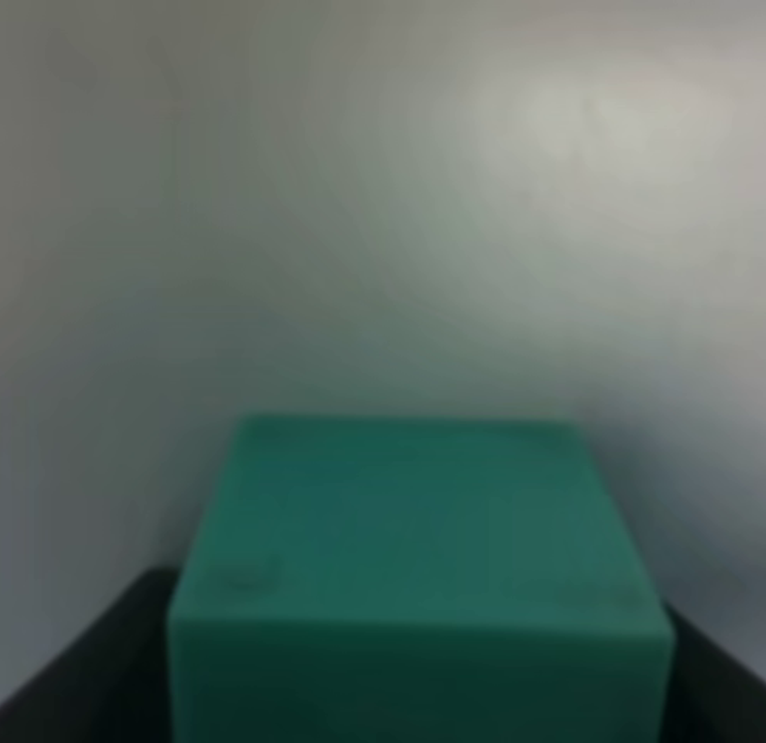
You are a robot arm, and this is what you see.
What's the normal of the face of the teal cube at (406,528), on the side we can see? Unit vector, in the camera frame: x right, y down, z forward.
(0.03, -0.88, -0.48)
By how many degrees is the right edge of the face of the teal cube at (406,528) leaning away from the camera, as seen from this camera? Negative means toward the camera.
5
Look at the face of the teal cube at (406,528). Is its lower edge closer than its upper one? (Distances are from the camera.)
Yes.
